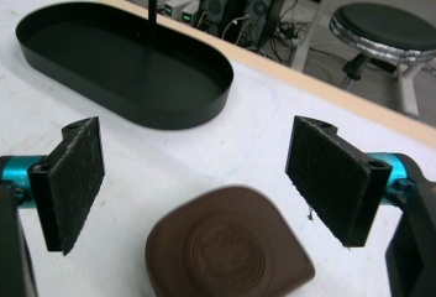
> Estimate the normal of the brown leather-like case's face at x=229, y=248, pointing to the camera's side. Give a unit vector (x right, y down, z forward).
(0.19, -0.63, -0.75)
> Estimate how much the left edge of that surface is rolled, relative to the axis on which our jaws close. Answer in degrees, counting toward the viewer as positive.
3
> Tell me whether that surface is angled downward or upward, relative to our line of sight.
up
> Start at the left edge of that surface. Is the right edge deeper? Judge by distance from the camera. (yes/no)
yes
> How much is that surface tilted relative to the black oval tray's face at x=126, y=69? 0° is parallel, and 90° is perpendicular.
1 degree
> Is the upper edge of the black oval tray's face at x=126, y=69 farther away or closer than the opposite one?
farther away
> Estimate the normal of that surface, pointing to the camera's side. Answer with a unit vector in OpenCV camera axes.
(0.20, -0.63, -0.75)
